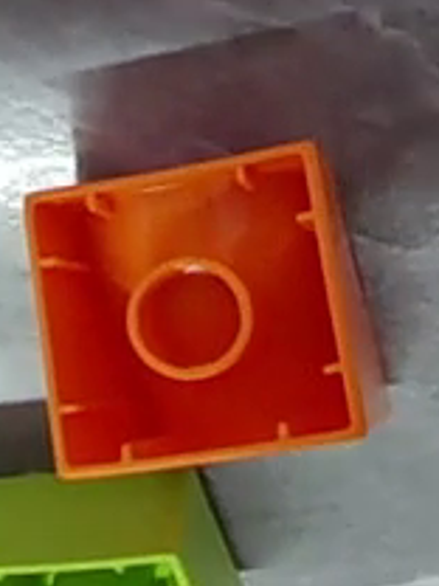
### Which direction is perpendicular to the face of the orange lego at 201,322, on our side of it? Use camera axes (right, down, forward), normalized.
x=-0.22, y=-0.08, z=-0.97

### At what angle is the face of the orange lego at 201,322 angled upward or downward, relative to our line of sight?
Upward by 4°.

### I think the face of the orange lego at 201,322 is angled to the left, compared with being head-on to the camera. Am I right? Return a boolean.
True

